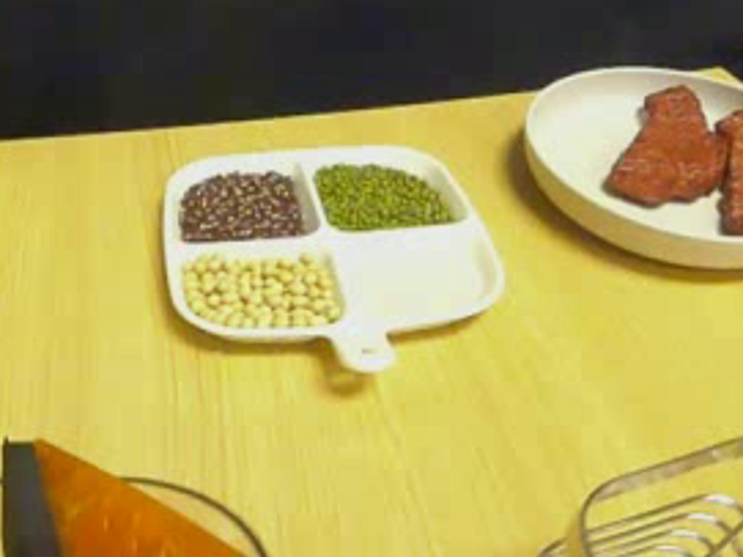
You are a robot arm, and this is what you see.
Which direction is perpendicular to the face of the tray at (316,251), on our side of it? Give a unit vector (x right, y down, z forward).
(0.09, -0.76, -0.64)
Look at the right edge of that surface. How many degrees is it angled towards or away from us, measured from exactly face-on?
away from us by 5 deg
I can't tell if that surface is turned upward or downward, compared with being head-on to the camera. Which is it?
upward
